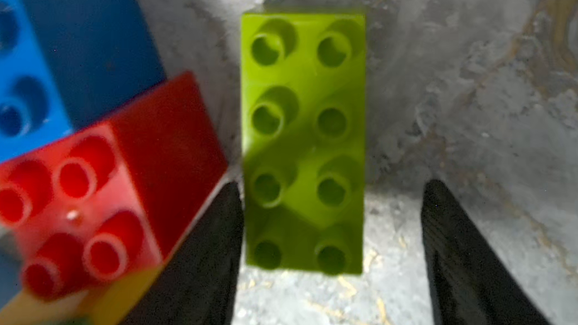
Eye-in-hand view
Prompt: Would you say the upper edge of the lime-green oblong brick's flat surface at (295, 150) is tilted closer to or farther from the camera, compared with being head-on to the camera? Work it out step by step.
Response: Normal (right, down, forward): x=-0.19, y=0.43, z=-0.88
Result: closer

